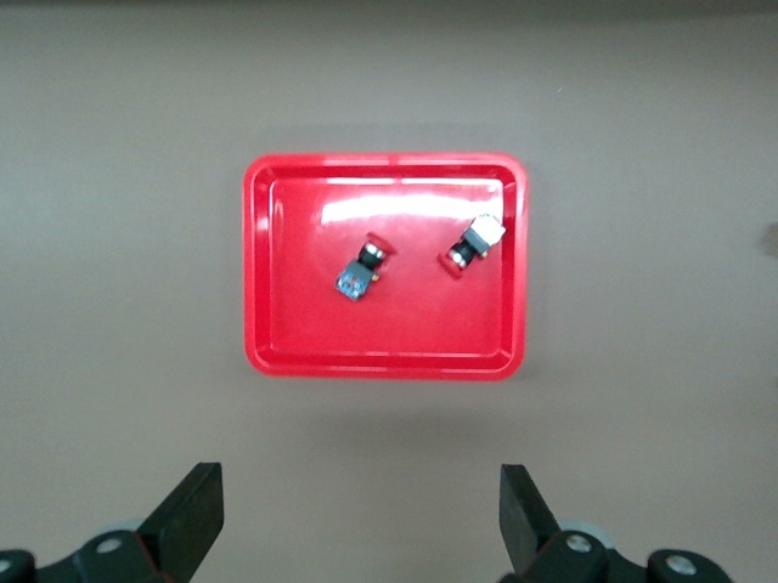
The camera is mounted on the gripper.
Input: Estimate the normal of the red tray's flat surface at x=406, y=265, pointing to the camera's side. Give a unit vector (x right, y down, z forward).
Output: x=-0.07, y=0.05, z=-1.00
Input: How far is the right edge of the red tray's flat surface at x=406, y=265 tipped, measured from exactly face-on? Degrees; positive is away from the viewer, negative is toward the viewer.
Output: -2
